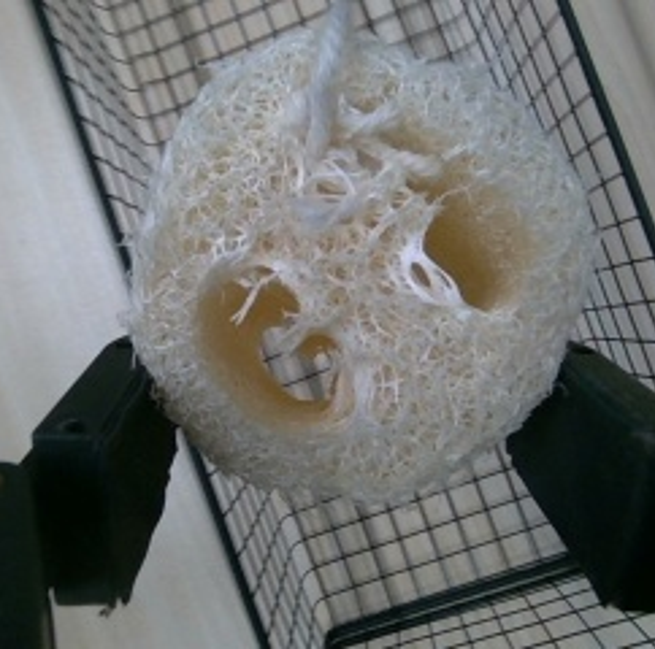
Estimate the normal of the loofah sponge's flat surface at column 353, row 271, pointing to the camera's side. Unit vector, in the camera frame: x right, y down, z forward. [0.03, 0.06, -1.00]
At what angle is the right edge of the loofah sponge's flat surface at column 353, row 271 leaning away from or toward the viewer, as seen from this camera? Away by 4°.
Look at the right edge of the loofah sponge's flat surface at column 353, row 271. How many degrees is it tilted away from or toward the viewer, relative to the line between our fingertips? Toward by 3°.
